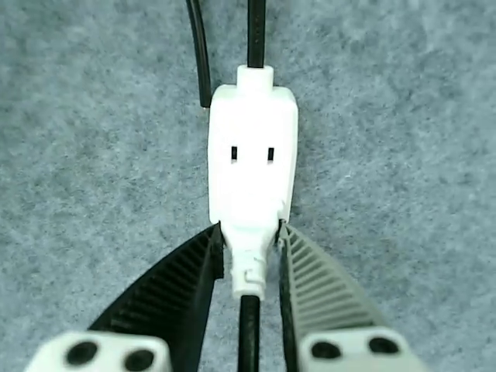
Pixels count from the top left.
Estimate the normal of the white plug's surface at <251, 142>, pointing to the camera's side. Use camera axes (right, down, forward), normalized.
x=-0.01, y=0.25, z=-0.97
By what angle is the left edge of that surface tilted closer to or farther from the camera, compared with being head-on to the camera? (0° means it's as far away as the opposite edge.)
0 degrees
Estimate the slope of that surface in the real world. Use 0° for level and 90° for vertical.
14 degrees
